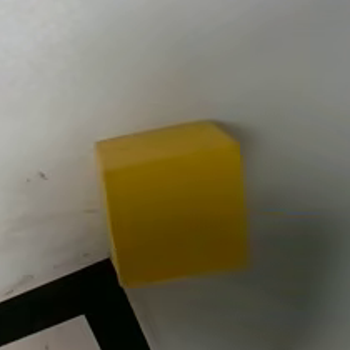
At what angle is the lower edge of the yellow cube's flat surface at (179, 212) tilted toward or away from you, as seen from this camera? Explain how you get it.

Normal (right, down, forward): x=0.18, y=0.21, z=-0.96
Result: Away from me by 16°.

